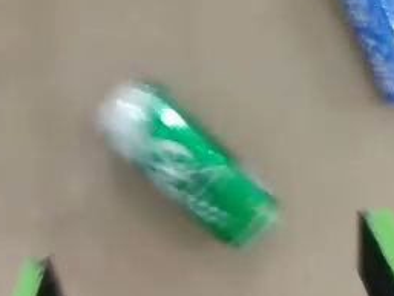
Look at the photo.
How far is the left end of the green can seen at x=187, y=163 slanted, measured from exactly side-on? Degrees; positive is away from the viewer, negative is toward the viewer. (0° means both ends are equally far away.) -6
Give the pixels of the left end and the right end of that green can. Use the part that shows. x=112, y=92 and x=262, y=234
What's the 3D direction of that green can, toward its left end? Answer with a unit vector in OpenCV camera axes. x=-0.72, y=-0.69, z=-0.10
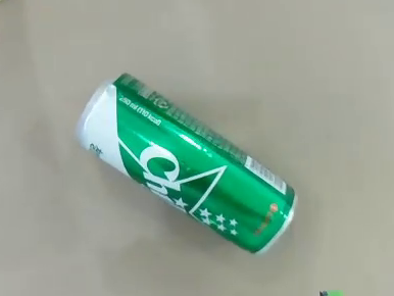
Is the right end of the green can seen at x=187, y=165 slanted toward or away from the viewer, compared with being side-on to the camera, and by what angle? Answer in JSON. {"direction": "away", "degrees": 4}
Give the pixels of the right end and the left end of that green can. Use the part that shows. x=284, y=232 and x=89, y=100
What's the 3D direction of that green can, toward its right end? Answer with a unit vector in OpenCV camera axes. x=0.82, y=0.57, z=0.06
